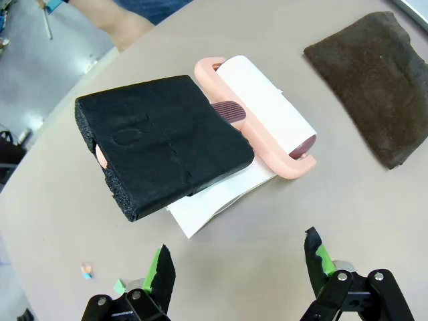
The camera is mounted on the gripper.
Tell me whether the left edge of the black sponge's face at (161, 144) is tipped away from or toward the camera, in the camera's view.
Toward
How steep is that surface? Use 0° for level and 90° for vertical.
40°
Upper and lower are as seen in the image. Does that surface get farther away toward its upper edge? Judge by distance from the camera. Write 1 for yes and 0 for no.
1
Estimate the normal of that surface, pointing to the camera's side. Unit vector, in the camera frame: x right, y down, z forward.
(0.37, -0.54, -0.75)
